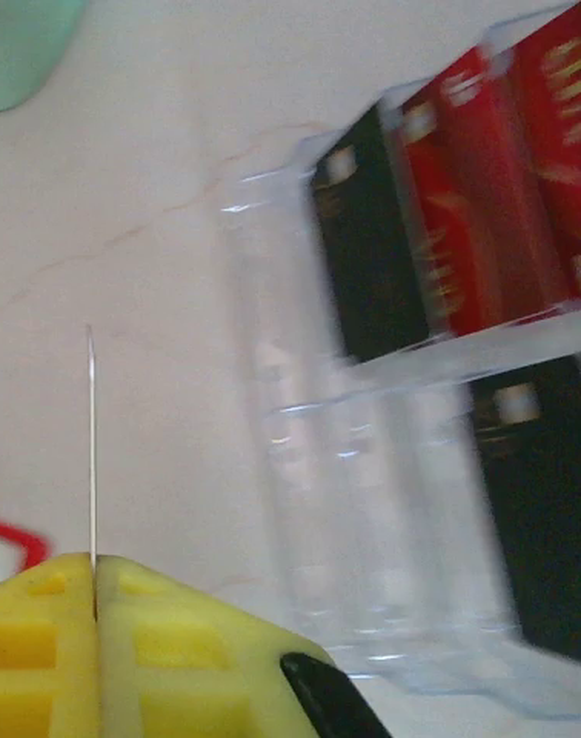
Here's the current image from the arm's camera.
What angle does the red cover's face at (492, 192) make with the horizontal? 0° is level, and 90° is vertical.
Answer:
60 deg.
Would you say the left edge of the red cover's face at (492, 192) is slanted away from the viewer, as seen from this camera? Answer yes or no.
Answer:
Yes.
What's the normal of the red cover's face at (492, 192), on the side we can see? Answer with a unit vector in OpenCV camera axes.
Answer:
(-0.78, 0.11, -0.62)
